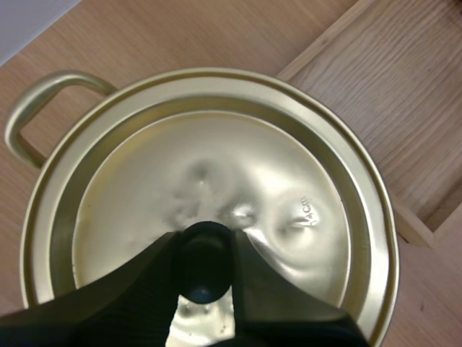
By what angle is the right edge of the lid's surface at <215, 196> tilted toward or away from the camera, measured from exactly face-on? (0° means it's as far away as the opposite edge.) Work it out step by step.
Normal (right, down, forward): (-0.04, -0.03, -1.00)
Result: 6° toward

